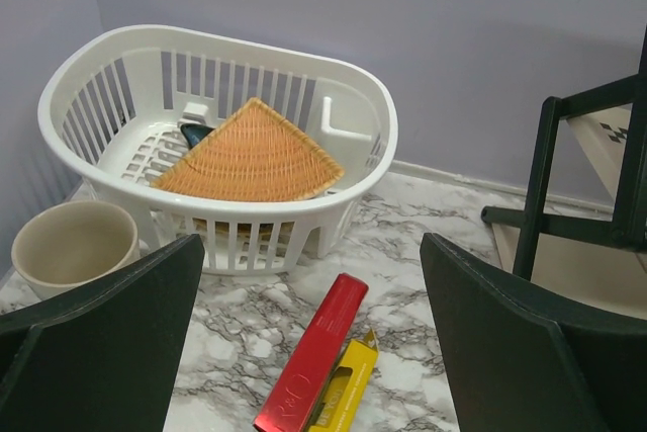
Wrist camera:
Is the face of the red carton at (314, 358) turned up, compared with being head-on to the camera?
Yes.
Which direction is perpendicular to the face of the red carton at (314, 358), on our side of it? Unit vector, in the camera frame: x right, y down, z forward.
[0.16, -0.64, -0.75]
